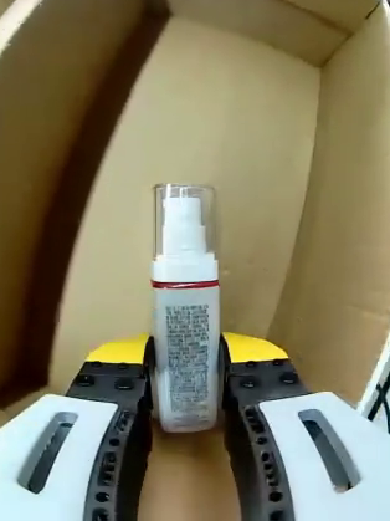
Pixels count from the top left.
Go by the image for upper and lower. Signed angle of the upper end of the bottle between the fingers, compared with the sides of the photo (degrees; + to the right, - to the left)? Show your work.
Ends: upper (184, 184); lower (186, 431)
Result: -1
